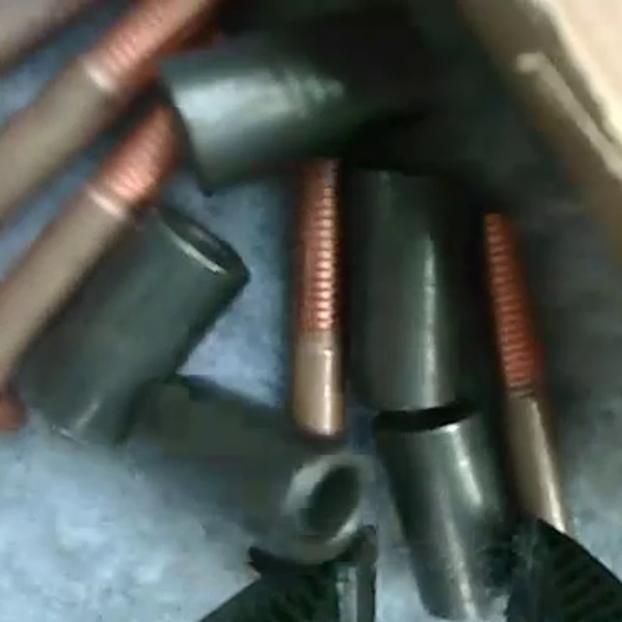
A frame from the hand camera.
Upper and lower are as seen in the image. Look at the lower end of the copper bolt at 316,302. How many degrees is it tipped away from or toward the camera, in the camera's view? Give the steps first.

Ends: lower 317,437; upper 315,159
Axis, upper to lower (right, down, forward): [0.00, 1.00, 0.07]
Result: Away by 3°.

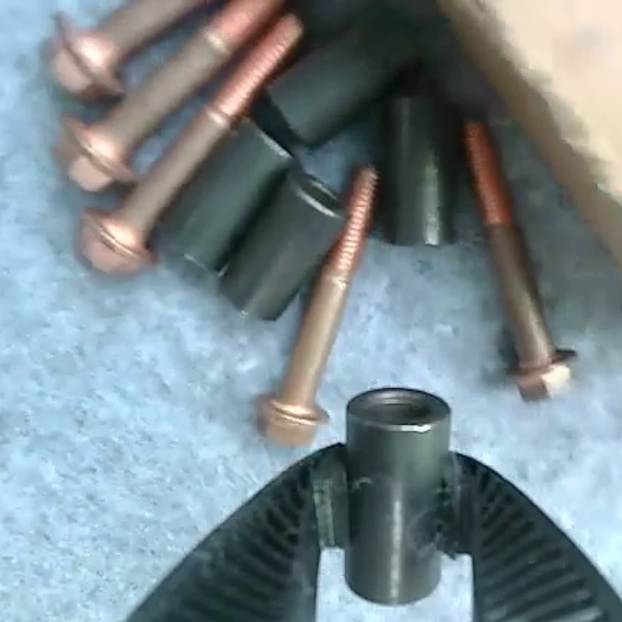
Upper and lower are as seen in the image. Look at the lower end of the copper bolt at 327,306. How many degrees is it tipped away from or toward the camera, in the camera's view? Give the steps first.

Ends: lower 279,443; upper 375,169
Axis, upper to lower (right, down, forward): [-0.32, 0.94, 0.14]
Result: Away by 8°.

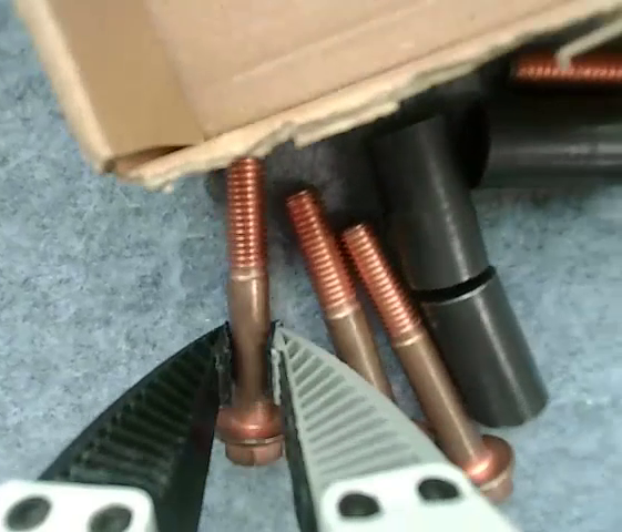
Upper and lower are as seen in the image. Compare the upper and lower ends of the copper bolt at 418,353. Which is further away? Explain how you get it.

Ends: lower 495,503; upper 352,227
Axis, upper to lower (right, down, forward): [0.46, 0.88, 0.11]
Result: Lower.

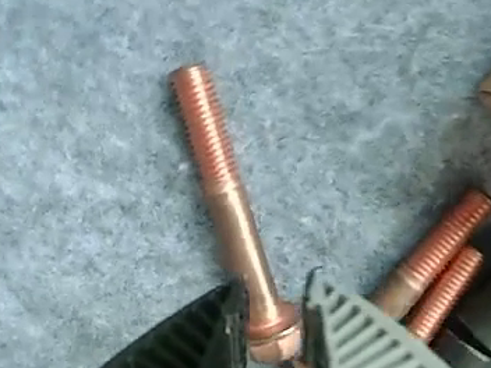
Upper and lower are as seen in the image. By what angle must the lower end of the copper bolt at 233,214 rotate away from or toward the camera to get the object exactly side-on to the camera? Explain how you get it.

Ends: lower 285,360; upper 180,67
Axis, upper to lower (right, down, forward): [0.32, 0.92, 0.24]
Result: Turn it toward the camera by 17°.

